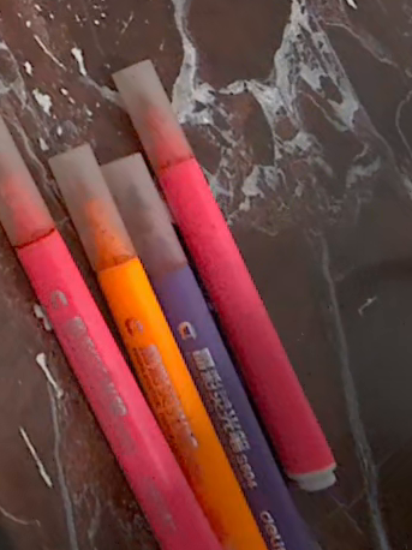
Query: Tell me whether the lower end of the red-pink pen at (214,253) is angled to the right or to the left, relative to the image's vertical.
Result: Right.
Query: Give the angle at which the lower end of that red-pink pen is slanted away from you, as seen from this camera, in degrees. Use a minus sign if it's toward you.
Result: 6
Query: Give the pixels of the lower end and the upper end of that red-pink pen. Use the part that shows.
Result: (318,490) and (131,65)
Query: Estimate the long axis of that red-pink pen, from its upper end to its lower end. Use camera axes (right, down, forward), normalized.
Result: x=0.35, y=0.93, z=0.11
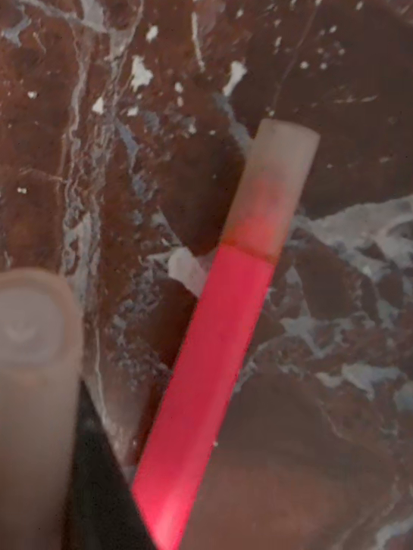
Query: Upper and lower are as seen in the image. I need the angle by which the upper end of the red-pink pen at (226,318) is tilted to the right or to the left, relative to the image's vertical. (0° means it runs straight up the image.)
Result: 19 deg right.
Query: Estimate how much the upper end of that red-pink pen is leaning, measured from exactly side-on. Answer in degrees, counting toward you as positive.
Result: 7
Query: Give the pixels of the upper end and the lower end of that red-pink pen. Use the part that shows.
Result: (293,124) and (147,541)
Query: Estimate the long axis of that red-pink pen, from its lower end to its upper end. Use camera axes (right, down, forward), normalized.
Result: x=0.38, y=-0.92, z=-0.06
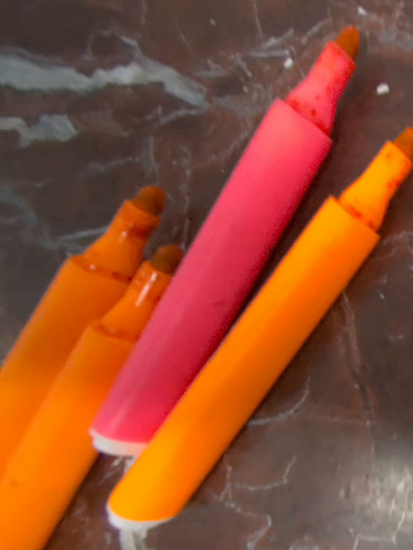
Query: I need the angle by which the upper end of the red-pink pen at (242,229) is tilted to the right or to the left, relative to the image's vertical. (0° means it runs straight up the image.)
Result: 31 deg right.
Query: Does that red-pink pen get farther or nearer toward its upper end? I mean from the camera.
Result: Nearer.
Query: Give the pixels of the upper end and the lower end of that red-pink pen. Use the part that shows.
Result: (358,32) and (110,454)
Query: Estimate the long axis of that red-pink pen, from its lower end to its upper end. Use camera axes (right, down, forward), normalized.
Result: x=0.44, y=-0.86, z=-0.26
